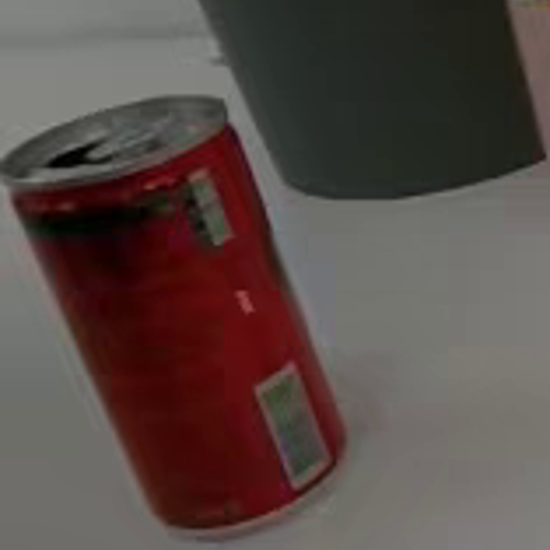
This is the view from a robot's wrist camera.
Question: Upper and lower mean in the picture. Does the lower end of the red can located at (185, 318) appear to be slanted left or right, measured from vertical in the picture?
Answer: Right

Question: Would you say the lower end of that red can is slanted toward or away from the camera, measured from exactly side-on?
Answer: Away

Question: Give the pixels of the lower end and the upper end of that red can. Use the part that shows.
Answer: (265, 519) and (104, 110)

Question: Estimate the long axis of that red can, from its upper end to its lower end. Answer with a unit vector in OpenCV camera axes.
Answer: (0.30, 0.88, 0.38)

